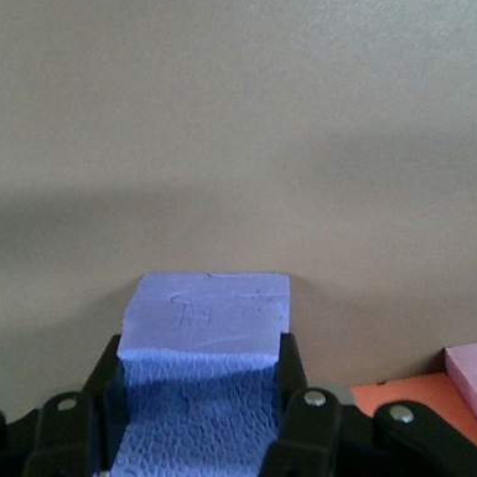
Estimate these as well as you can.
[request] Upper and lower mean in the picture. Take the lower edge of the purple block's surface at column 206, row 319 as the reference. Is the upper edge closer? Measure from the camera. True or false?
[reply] false
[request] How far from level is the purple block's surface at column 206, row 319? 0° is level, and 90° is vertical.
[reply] 87 degrees
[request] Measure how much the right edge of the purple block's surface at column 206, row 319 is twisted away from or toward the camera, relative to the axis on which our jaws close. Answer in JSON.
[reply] {"direction": "away", "degrees": 2}
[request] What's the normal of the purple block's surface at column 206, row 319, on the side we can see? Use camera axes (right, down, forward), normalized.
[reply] [0.02, -0.94, -0.34]
